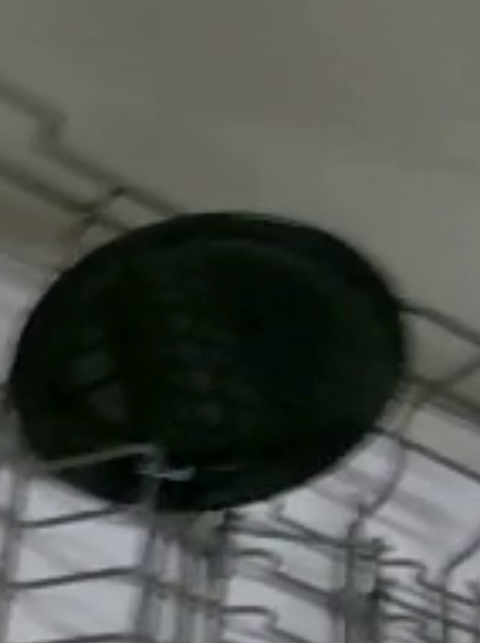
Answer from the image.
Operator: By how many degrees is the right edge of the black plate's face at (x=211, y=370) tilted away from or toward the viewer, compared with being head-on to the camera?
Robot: 6° away
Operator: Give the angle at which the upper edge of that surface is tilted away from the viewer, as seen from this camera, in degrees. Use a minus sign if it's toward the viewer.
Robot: -39
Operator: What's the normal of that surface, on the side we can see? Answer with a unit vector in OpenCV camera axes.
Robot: (0.10, 0.60, -0.80)
